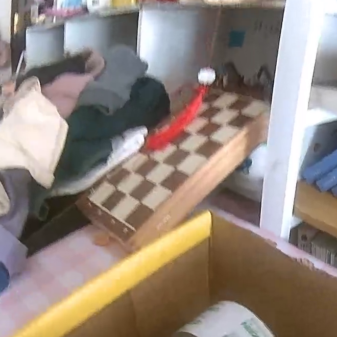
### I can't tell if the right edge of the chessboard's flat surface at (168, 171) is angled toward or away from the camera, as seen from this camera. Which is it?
Toward.

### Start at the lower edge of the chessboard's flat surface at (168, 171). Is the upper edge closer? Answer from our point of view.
No.

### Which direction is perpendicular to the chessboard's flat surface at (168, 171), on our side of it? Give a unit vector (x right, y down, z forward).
[-0.38, -0.71, -0.59]

